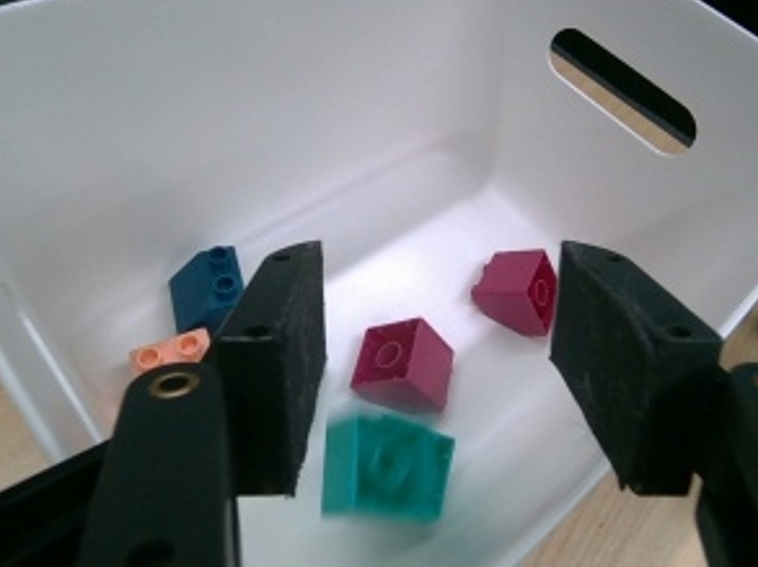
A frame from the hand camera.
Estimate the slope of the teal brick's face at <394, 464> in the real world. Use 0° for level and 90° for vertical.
21 deg
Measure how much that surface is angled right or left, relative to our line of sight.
Right by 24 deg
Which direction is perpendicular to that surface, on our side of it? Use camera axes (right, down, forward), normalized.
(0.39, -0.26, -0.88)
